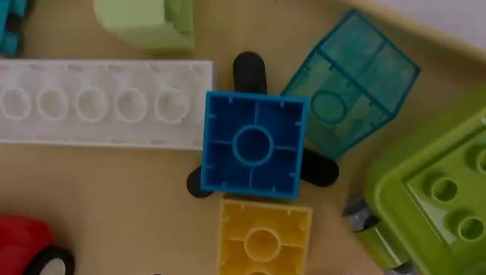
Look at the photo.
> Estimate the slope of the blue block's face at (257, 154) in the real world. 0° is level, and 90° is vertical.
6 degrees
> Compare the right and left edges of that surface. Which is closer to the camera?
Right
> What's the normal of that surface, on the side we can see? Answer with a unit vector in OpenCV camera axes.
x=-0.23, y=-0.02, z=-0.97
